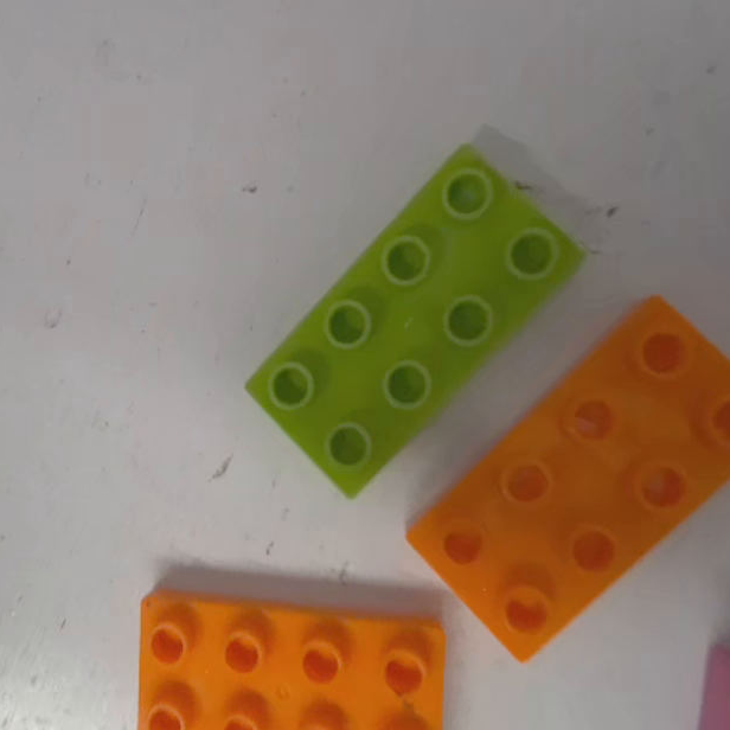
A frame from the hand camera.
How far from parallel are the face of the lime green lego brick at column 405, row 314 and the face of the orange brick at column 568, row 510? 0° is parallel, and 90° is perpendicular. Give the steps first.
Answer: Normal (right, down, forward): (0.10, 0.02, -1.00)
Other normal: (0.05, -0.01, -1.00)
Result: 3 deg
